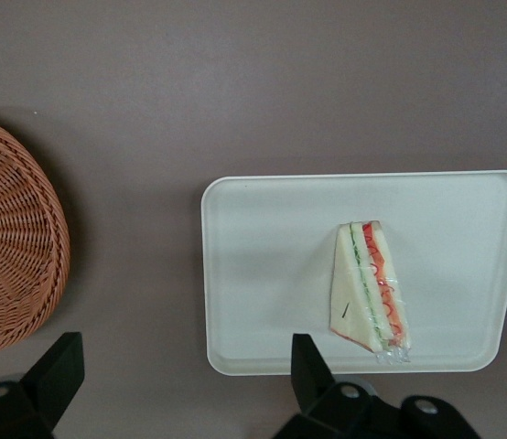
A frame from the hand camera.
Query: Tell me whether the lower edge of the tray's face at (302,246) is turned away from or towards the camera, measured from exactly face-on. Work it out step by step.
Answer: Normal (right, down, forward): (0.08, 0.24, -0.97)
Result: Away
